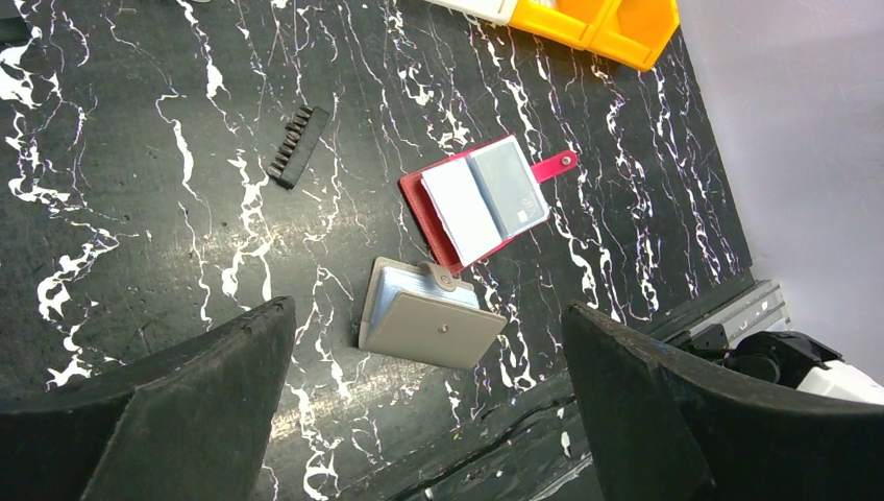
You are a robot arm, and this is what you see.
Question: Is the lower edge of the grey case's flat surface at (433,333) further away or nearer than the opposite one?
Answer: Further away

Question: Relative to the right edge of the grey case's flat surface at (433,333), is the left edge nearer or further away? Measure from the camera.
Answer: Nearer

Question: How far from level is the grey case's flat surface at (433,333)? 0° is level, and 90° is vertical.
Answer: 43 deg

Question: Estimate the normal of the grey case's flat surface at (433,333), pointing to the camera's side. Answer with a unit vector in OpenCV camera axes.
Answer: [0.24, 0.54, -0.81]

